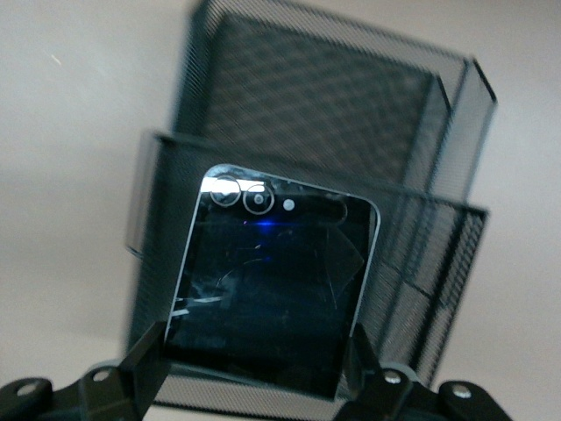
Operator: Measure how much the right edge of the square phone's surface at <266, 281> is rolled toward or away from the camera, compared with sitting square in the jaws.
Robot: 1° away from the camera
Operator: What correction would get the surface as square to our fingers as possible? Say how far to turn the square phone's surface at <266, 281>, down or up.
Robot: Turn it 5° down
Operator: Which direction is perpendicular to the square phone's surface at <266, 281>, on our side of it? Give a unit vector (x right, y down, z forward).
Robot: (0.02, 0.02, -1.00)
